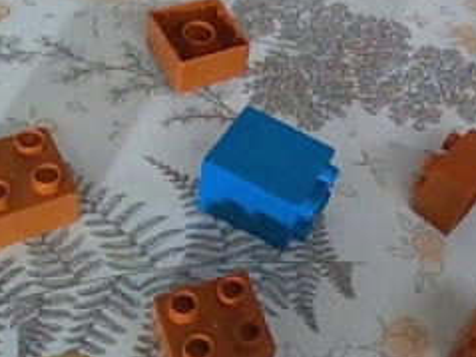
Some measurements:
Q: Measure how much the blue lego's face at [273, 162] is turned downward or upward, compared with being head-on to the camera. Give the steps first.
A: Normal (right, down, forward): (0.12, -0.54, -0.83)
Result: up by 34 deg
